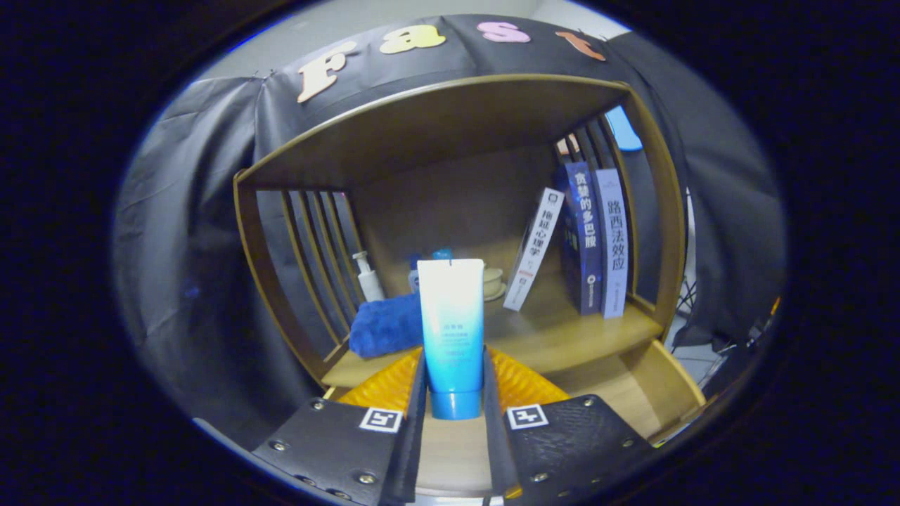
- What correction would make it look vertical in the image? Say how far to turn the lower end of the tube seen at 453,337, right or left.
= turn it left by 2°
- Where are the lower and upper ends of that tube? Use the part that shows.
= 456,420 and 450,253
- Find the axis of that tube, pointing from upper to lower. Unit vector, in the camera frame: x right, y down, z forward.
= x=0.03, y=0.97, z=-0.26
